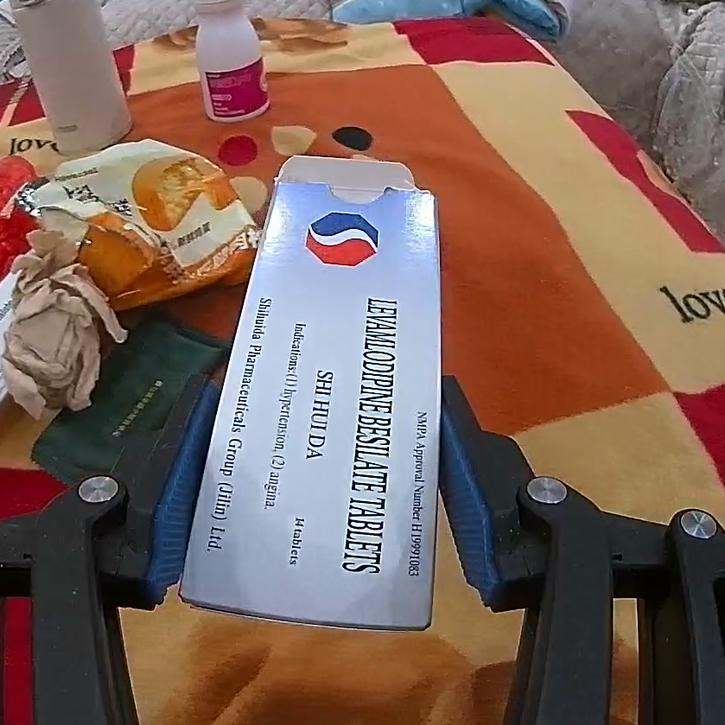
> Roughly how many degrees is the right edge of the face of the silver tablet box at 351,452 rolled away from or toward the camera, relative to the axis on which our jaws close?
Away by 1°
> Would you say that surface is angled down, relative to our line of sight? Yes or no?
No
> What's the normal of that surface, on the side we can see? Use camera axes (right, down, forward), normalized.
x=0.10, y=-0.47, z=-0.88
